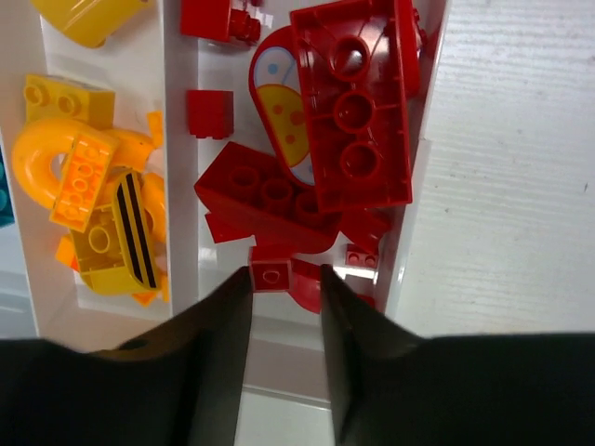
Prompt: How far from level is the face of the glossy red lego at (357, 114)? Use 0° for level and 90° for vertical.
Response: 4°

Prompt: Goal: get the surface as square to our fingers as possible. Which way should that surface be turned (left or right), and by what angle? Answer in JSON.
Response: {"turn": "right", "degrees": 13}

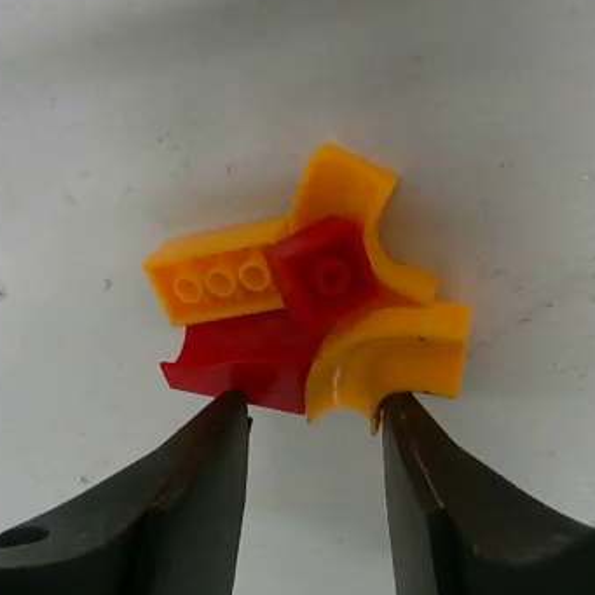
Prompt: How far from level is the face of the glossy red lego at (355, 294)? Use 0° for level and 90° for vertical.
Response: 29°

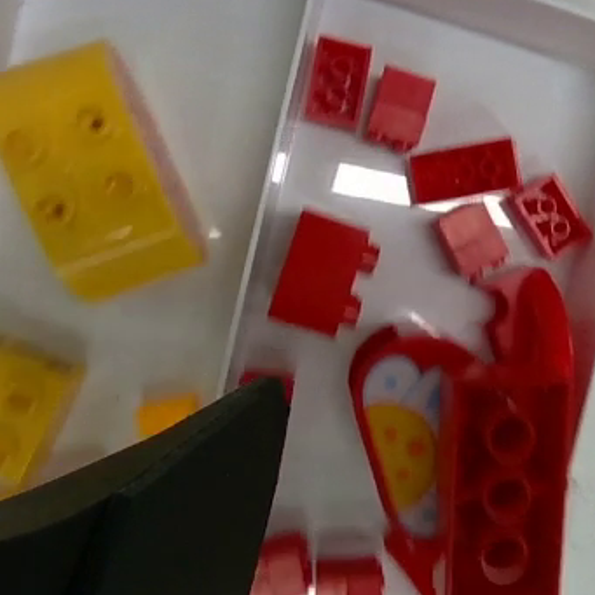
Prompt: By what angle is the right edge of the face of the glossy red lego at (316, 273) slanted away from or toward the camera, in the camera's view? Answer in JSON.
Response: {"direction": "away", "degrees": 1}

